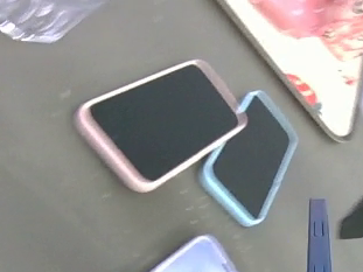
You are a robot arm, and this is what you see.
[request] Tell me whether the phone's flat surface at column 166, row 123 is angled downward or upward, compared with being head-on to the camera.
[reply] Upward.
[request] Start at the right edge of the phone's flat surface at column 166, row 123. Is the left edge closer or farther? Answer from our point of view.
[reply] Closer.
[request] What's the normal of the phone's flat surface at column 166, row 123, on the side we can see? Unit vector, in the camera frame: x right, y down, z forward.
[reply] x=0.54, y=-0.48, z=-0.69
